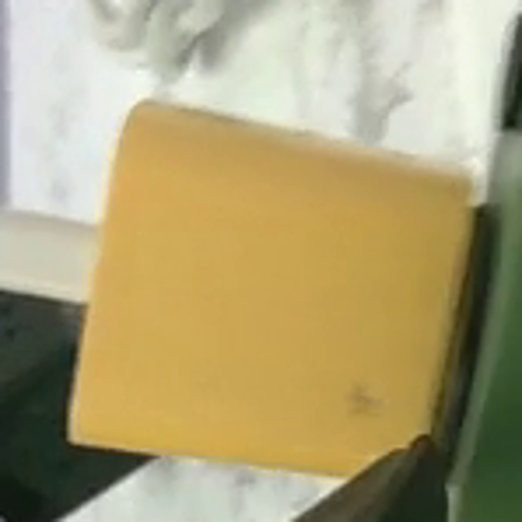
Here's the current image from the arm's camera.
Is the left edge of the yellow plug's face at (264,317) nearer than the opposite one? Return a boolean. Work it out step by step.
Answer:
Normal (right, down, forward): x=-0.20, y=0.13, z=-0.97
Result: false
